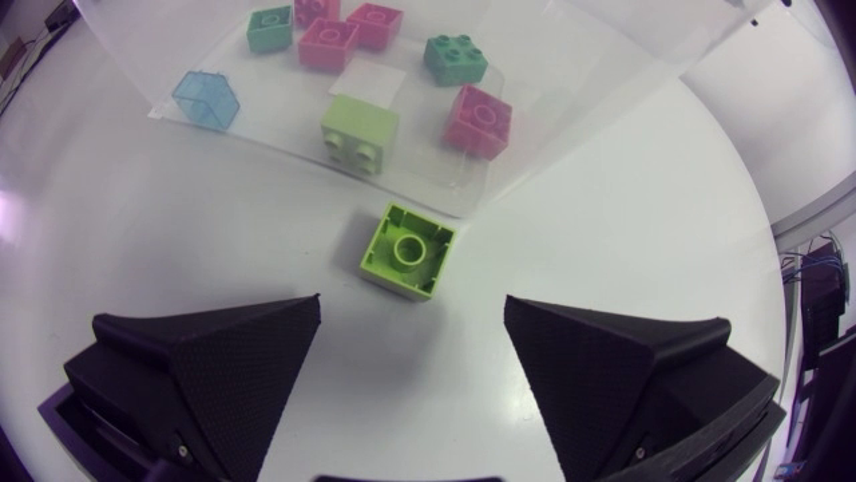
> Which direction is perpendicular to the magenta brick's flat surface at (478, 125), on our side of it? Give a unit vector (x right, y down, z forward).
(-0.29, 0.92, -0.24)
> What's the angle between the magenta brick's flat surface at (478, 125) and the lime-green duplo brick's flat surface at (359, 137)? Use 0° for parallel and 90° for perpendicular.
2°
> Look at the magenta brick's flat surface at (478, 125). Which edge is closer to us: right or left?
right
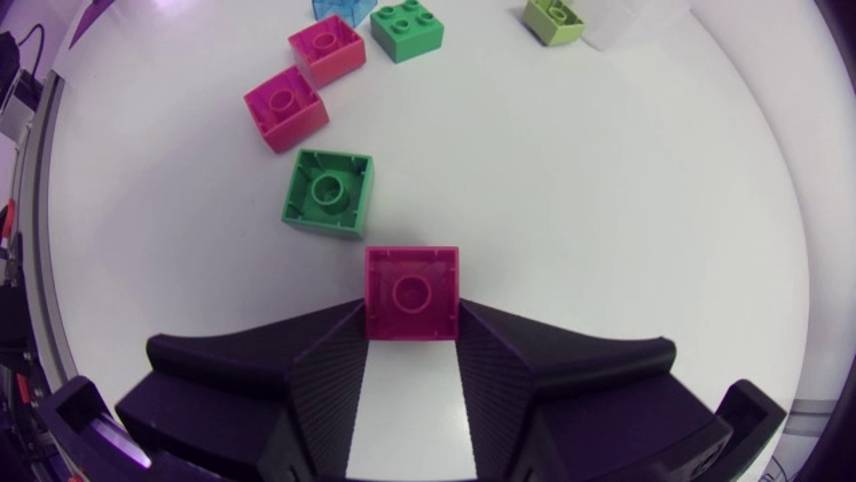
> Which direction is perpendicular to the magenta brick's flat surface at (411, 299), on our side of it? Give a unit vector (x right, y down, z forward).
(0.05, -0.15, -0.99)
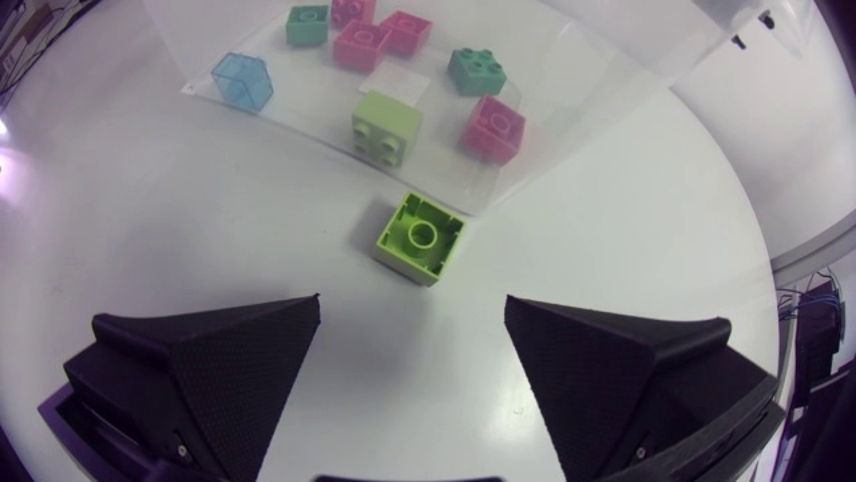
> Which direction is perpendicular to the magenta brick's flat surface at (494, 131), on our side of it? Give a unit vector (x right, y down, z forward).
(-0.37, 0.88, -0.30)
